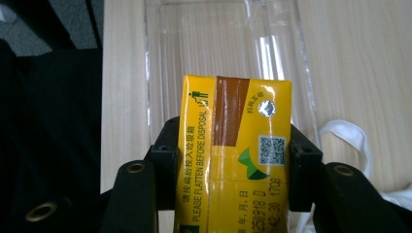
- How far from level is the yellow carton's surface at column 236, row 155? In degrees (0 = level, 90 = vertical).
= 7 degrees
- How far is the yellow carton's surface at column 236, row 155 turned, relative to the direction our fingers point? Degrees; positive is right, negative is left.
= -1
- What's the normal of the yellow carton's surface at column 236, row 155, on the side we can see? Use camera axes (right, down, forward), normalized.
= (0.00, -0.06, -1.00)
